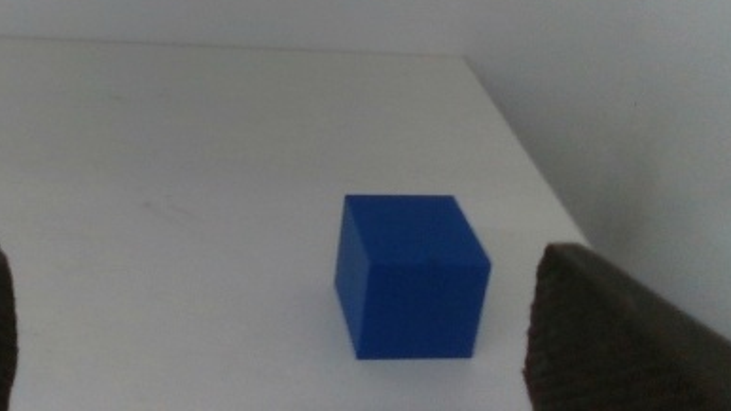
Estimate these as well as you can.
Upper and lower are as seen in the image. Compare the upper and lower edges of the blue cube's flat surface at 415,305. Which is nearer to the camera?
The upper edge
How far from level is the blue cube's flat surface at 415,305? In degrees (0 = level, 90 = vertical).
86°
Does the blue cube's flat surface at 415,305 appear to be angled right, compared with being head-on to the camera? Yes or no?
Yes
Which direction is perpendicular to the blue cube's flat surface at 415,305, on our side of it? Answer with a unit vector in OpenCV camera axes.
[0.17, 0.60, -0.78]
